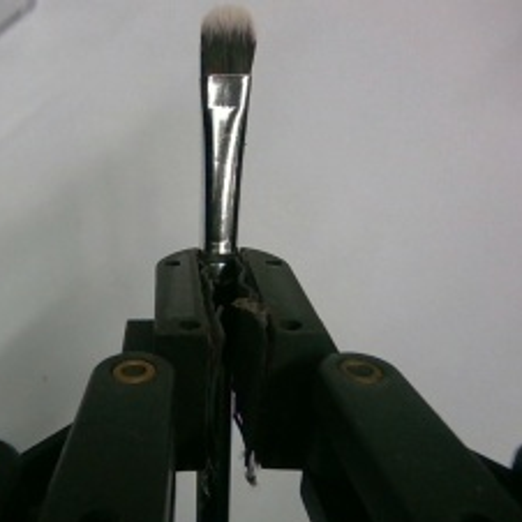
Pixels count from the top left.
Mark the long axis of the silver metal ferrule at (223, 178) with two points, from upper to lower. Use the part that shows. (227, 74) and (219, 276)
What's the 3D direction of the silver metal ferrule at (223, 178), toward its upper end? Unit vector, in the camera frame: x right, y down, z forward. [0.05, -0.99, -0.14]
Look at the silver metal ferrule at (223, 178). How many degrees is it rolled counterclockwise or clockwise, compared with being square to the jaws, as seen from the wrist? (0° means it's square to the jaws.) Clockwise by 1 degree
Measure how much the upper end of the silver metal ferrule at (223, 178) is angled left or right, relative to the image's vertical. Right by 2 degrees
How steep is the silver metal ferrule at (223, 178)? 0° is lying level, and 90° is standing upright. 27 degrees
